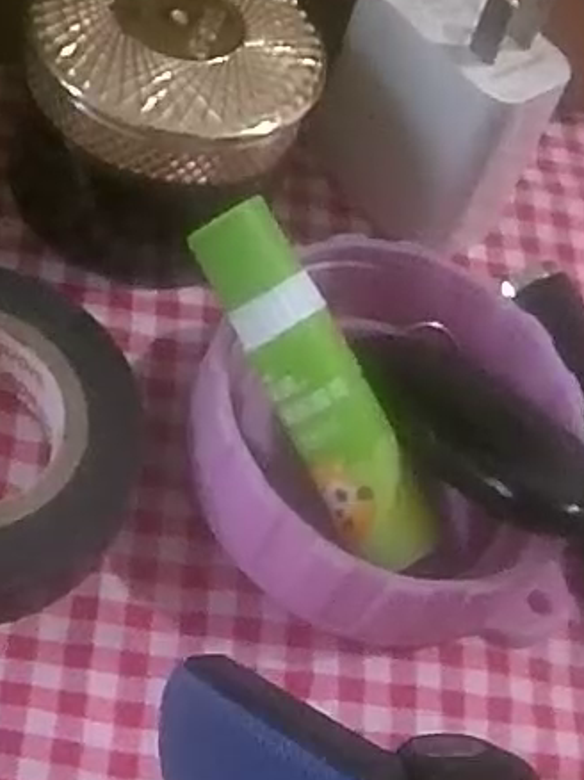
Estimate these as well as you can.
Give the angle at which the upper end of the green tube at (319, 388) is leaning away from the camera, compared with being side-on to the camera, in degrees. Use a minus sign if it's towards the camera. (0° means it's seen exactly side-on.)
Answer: -5
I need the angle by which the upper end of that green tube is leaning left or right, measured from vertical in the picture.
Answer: Left by 28°
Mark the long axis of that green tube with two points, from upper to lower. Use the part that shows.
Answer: (220, 212) and (410, 567)
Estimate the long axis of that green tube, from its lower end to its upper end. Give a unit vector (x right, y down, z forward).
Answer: x=-0.49, y=-0.87, z=-0.08
